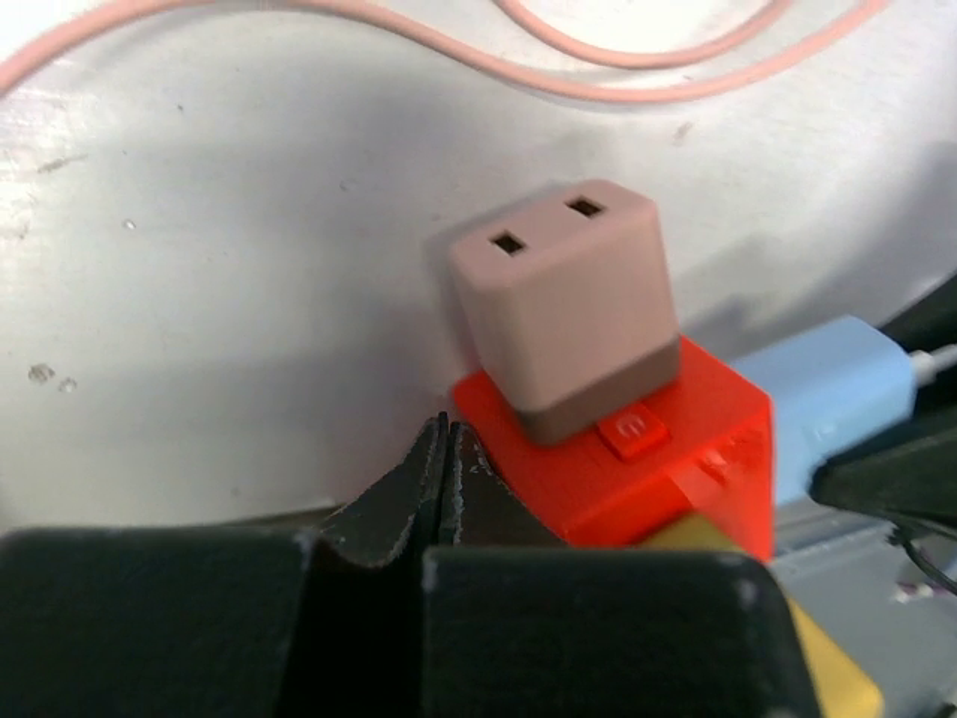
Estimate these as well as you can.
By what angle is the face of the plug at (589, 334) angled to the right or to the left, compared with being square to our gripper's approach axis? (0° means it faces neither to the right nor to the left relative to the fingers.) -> Right by 25°.
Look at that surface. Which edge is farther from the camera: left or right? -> Right.
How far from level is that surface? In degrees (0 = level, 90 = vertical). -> 6°.
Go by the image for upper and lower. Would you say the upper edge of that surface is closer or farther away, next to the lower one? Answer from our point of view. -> Closer.
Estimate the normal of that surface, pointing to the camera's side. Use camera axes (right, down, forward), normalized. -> (0.37, 0.36, -0.86)
